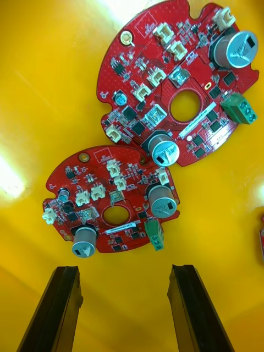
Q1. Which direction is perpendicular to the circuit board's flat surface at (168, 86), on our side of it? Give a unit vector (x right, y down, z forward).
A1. [0.12, 0.46, -0.88]

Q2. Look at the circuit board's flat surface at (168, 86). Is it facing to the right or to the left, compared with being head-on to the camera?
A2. To the right

